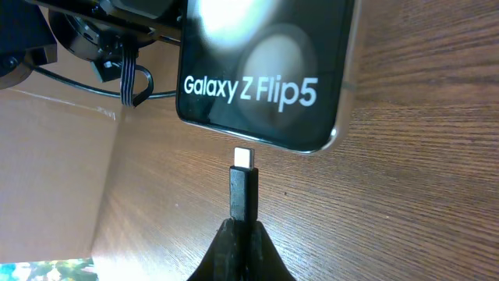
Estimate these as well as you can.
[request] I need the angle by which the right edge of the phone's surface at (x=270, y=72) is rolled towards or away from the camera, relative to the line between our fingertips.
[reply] Towards by 38°
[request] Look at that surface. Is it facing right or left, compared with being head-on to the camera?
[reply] Left
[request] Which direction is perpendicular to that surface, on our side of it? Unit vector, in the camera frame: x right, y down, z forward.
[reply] x=-0.61, y=0.01, z=-0.79
